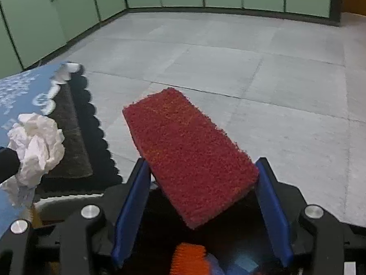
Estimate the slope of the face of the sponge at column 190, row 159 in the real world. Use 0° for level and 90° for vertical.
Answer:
7°
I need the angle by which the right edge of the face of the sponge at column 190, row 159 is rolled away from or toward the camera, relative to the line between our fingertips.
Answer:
5° toward
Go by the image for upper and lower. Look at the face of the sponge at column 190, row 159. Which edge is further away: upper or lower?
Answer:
upper
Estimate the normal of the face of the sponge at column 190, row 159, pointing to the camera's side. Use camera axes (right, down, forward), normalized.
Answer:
x=-0.15, y=-0.61, z=-0.78
